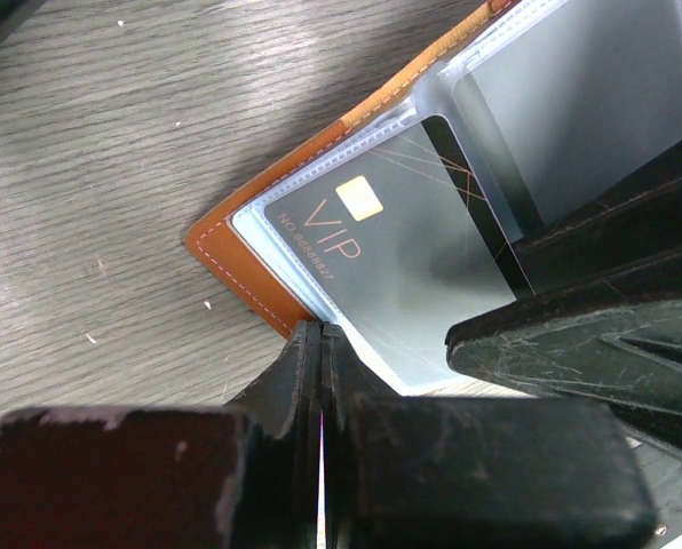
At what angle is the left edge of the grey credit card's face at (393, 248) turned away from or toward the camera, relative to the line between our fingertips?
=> away by 8°
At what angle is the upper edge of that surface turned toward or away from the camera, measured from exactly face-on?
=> toward by 29°
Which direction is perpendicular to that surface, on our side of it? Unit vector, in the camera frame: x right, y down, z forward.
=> [-0.10, 0.53, -0.84]
